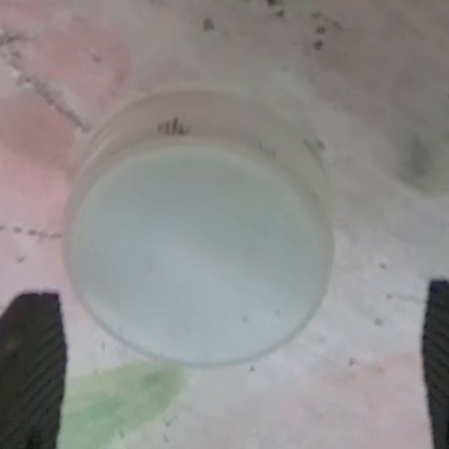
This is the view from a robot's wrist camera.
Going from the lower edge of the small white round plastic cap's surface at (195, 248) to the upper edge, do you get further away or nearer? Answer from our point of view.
nearer
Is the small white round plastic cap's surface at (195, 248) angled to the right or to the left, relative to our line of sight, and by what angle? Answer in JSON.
{"direction": "left", "degrees": 9}
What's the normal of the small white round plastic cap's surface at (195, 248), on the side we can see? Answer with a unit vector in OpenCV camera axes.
(-0.08, 0.63, -0.77)
